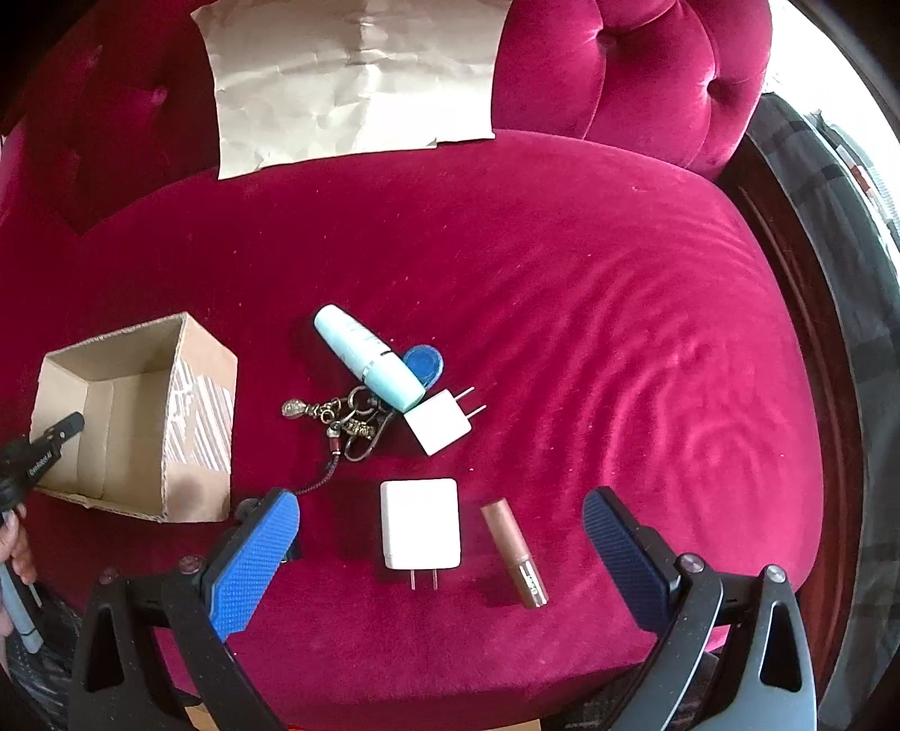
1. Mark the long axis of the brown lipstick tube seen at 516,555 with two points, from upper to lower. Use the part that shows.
493,502 and 538,607
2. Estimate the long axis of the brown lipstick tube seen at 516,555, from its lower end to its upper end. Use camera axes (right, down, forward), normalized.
[-0.39, -0.86, 0.34]
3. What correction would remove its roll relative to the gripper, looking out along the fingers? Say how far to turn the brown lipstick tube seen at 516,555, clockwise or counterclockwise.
turn it clockwise by 26°
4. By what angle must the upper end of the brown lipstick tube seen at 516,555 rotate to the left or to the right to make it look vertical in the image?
turn it to the right by 23°
